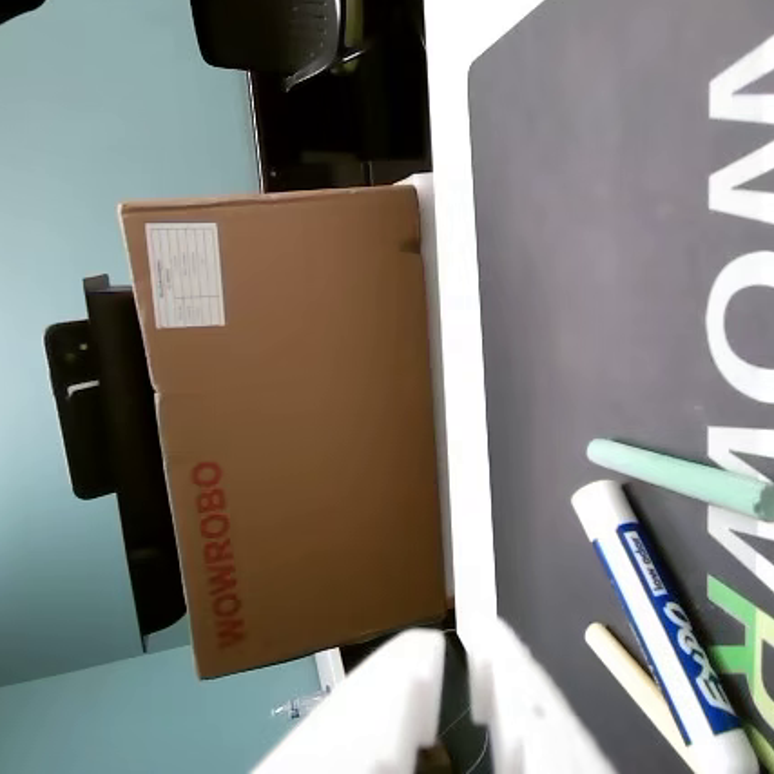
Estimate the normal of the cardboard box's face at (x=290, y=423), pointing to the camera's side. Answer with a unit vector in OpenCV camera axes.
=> x=0.19, y=0.27, z=-0.94
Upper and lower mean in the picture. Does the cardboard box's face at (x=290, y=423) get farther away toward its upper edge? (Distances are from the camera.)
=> no
